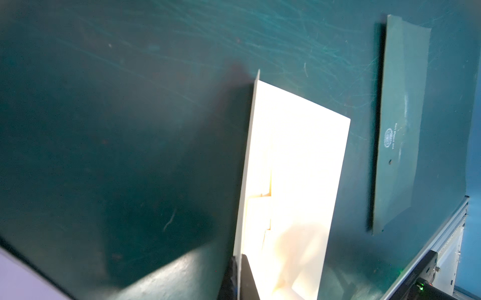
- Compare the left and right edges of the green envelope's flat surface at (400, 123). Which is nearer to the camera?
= the left edge
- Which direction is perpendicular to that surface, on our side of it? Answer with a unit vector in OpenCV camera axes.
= x=0.47, y=0.12, z=-0.87
